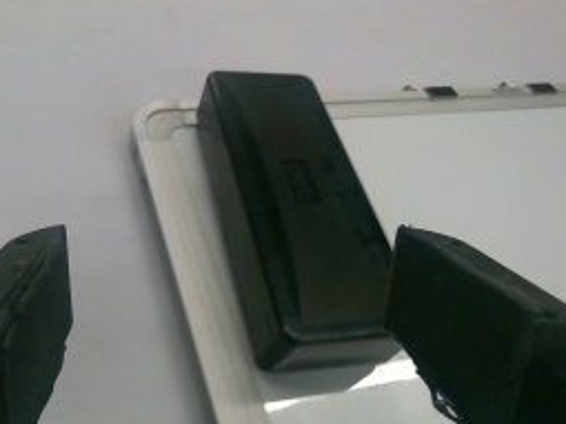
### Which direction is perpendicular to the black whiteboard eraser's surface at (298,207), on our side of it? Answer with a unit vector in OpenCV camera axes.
x=0.28, y=-0.62, z=-0.74

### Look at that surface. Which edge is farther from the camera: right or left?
The right edge.

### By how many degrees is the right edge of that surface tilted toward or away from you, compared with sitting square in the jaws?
Away from me by 7°.

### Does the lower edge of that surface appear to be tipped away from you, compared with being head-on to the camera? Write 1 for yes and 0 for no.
0

